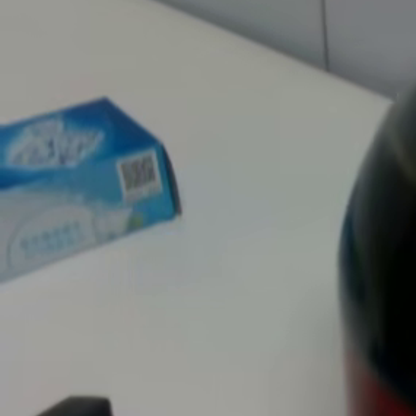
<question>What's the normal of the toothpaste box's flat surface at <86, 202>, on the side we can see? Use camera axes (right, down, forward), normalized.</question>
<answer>(0.53, 0.43, -0.73)</answer>
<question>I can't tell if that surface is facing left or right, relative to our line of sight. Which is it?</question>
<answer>right</answer>
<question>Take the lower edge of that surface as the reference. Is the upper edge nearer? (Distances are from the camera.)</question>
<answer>yes</answer>
